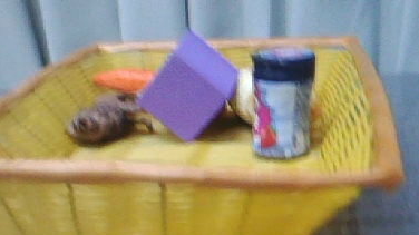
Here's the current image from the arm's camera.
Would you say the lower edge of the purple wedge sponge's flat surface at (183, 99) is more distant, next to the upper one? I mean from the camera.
yes
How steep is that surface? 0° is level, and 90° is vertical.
81 deg
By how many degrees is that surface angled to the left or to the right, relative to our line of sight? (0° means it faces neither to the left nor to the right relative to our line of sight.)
10 deg left
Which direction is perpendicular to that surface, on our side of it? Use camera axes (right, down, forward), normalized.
(-0.11, 0.44, -0.89)
